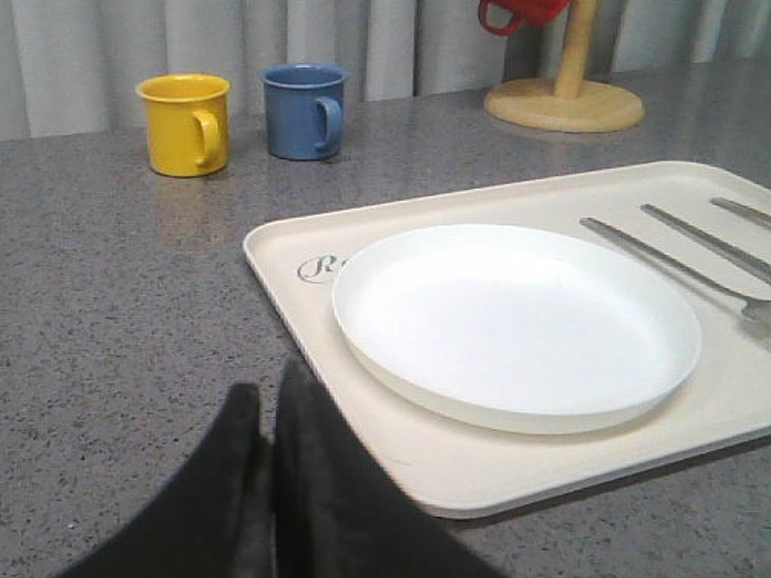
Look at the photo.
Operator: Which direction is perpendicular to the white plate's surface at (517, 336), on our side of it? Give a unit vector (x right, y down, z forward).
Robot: (0.04, -0.86, -0.51)
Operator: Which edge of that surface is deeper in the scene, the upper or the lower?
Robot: the upper edge
